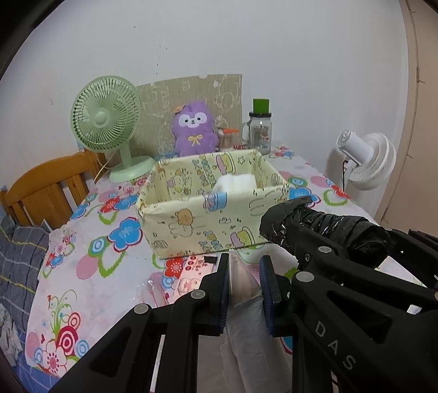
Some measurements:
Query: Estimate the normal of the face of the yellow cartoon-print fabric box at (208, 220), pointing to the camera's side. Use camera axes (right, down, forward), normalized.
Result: [0.16, 0.53, -0.84]
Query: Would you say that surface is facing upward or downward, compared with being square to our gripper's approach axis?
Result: down
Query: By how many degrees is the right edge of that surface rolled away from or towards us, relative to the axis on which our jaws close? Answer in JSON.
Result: {"direction": "away", "degrees": 15}
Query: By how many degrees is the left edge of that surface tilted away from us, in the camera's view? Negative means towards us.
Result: -9
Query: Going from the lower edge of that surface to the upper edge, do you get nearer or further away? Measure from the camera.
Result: nearer
